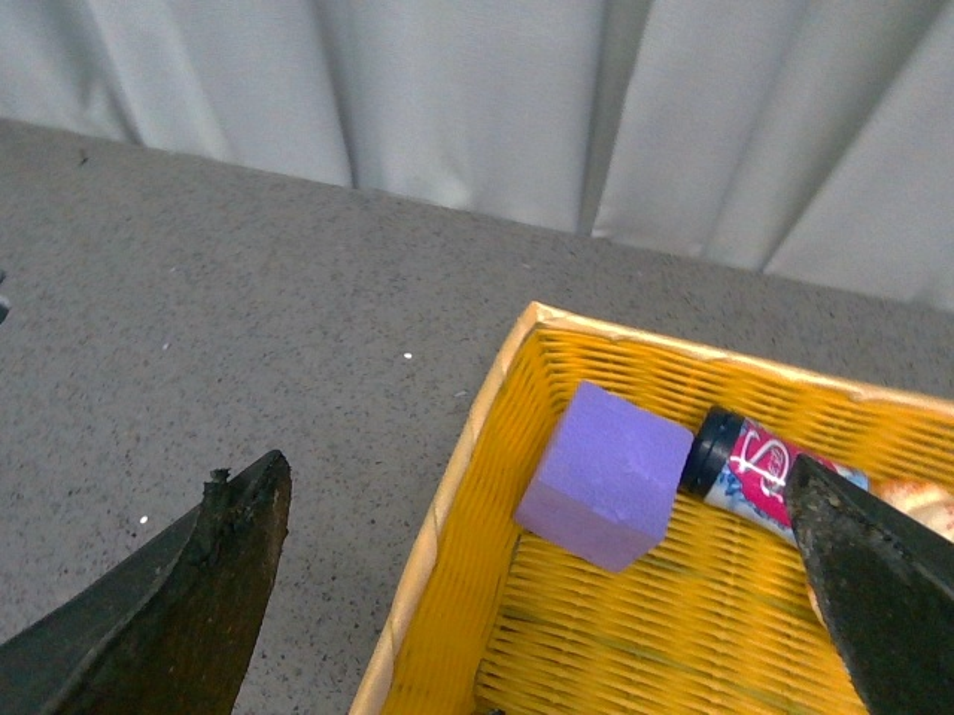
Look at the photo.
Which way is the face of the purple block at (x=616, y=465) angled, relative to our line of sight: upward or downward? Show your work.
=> Normal (right, down, forward): x=0.15, y=-0.55, z=-0.82
Result: upward
